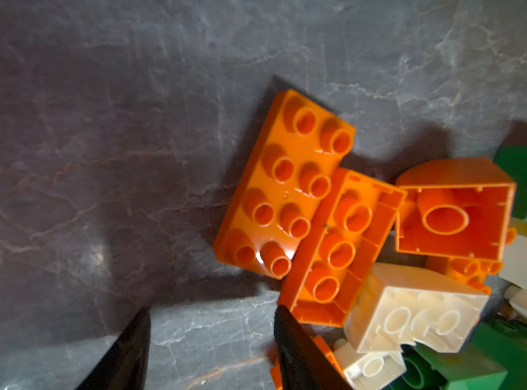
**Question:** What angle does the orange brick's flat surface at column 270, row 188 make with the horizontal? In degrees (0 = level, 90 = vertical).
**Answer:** 2°

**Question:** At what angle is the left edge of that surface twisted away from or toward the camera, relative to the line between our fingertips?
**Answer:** toward the camera by 10°

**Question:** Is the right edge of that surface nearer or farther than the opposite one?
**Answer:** farther

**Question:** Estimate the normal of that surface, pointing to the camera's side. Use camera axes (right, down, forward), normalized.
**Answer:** x=0.38, y=0.27, z=-0.89

